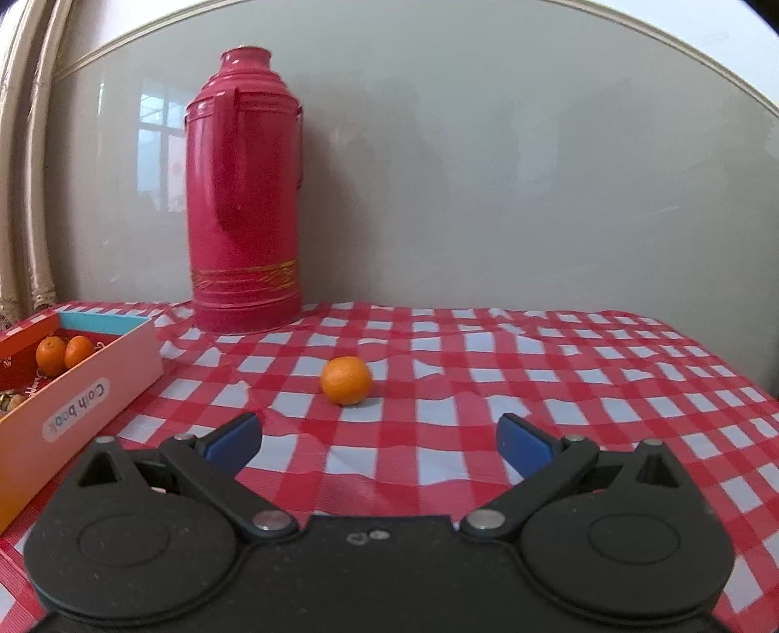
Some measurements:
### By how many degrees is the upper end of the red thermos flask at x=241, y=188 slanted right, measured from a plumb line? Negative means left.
1

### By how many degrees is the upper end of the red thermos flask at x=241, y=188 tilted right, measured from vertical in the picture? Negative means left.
0

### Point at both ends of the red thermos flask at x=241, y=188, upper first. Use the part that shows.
x=249, y=46 and x=249, y=332

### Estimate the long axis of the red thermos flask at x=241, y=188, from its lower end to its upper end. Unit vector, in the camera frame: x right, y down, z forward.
x=0.05, y=-0.94, z=-0.35

